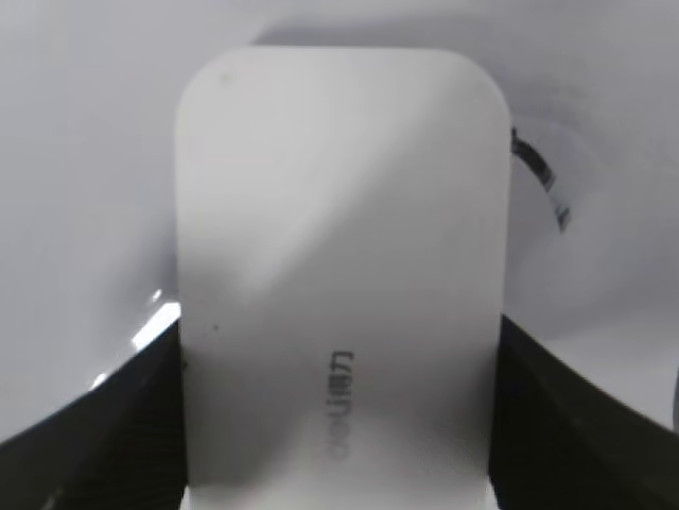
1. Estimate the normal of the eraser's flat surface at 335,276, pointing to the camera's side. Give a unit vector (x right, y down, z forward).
[0.01, 0.16, -0.99]
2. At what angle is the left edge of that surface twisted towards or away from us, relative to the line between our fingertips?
1° away
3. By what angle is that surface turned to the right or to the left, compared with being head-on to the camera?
0°
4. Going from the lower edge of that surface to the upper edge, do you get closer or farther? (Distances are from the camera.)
Closer
